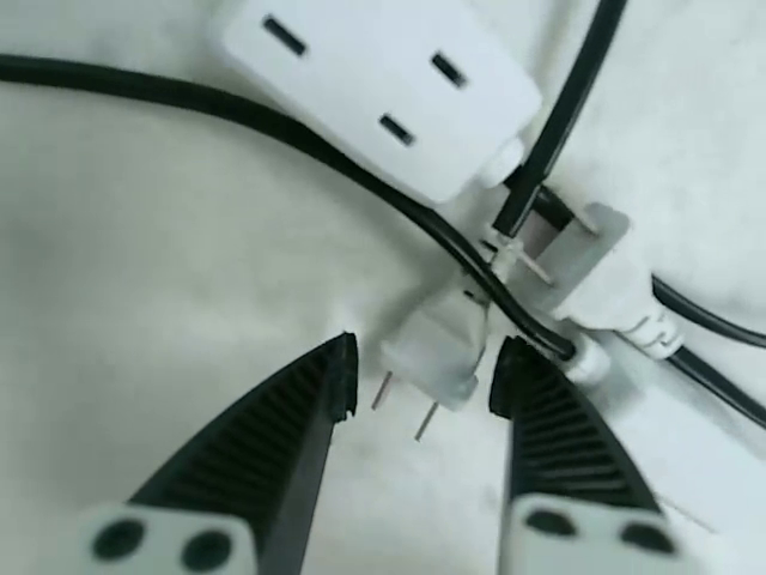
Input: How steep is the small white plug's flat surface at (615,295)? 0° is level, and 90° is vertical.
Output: 10°.
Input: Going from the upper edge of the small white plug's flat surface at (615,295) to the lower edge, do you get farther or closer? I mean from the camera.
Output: Farther.
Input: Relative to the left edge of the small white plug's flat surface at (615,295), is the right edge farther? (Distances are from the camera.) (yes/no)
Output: Yes.
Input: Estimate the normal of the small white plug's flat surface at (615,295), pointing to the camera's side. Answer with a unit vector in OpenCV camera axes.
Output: x=0.14, y=0.51, z=-0.85
